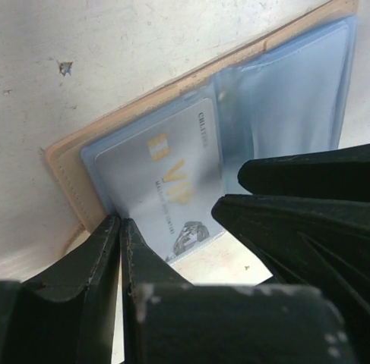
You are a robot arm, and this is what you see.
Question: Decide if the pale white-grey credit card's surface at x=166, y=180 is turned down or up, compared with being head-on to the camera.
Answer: down

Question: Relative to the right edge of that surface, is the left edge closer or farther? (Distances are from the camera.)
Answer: closer

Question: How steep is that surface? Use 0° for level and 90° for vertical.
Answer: 4°

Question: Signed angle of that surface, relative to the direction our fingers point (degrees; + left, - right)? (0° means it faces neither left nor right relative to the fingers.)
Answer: -27

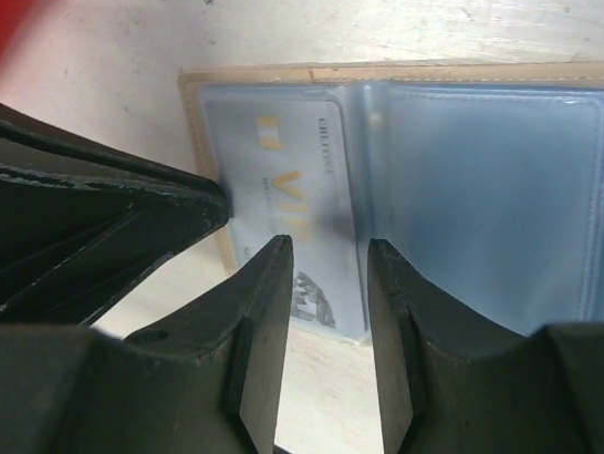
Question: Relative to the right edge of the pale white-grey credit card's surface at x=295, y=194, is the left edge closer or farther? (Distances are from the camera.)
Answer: farther

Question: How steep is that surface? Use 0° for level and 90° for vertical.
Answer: 2°

